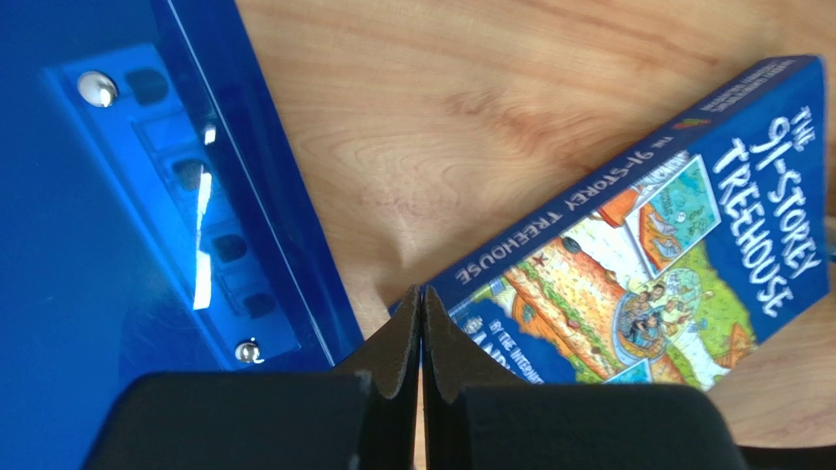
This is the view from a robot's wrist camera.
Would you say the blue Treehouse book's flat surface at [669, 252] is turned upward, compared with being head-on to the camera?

no

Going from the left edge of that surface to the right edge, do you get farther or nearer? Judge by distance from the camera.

farther

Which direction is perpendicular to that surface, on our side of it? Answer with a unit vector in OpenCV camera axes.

[0.30, 0.32, -0.90]

